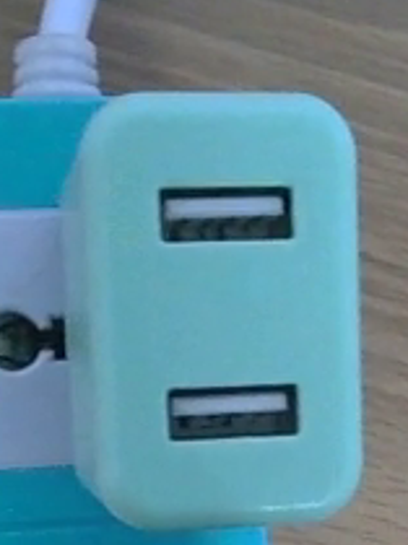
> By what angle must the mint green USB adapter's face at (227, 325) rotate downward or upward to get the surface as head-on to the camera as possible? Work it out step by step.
Normal (right, down, forward): (0.16, -0.10, -0.98)
Result: Turn it downward by 3 deg.
